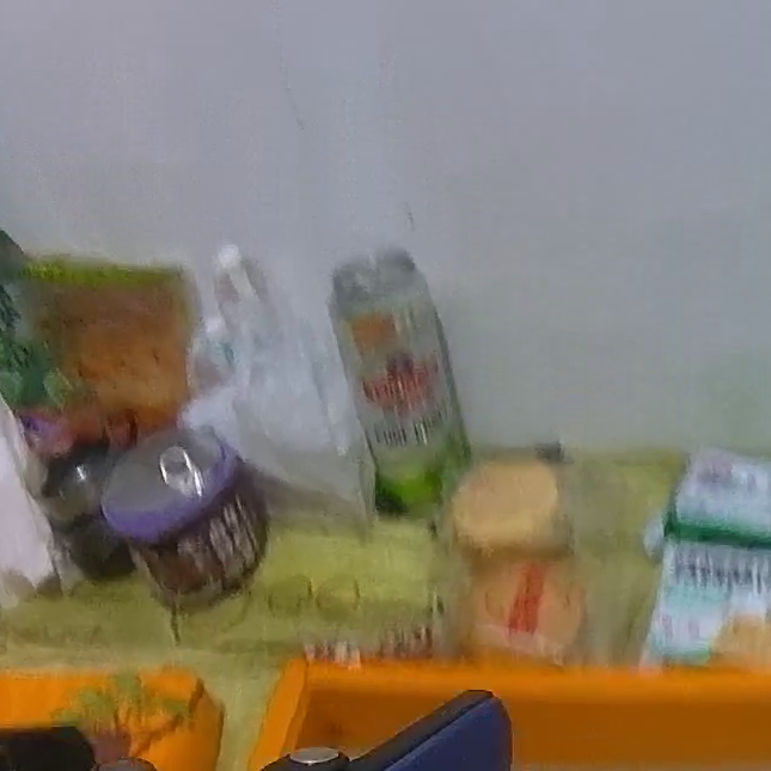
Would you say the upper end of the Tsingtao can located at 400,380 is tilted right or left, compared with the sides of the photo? Left.
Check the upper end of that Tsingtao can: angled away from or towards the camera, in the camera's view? Towards the camera.
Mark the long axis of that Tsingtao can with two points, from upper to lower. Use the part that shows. 375,252 and 430,508
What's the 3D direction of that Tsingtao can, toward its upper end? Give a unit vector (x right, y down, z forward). x=-0.21, y=-0.86, z=-0.46
